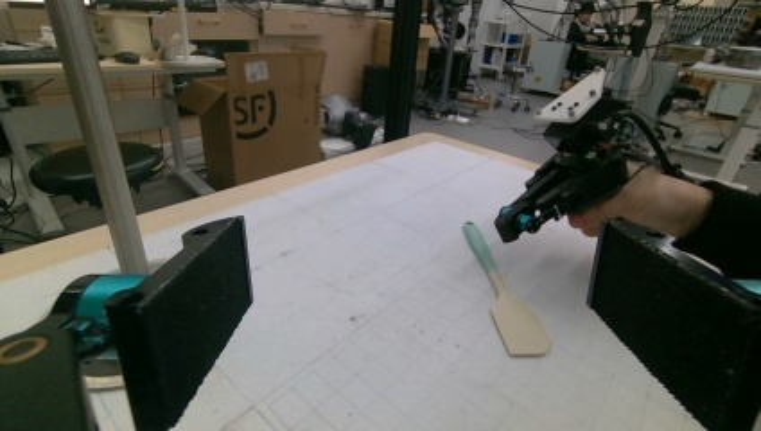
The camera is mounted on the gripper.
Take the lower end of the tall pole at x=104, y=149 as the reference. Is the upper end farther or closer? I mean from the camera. closer
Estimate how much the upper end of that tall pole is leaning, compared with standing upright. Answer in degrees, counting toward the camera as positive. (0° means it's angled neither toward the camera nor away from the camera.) -3
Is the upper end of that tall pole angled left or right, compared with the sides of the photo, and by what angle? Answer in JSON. {"direction": "left", "degrees": 15}
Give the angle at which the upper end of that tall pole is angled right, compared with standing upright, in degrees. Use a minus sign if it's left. -1
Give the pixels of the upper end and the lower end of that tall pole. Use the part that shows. x=63, y=0 and x=138, y=276
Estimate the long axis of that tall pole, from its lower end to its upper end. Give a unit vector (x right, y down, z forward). x=0.04, y=-0.90, z=-0.43
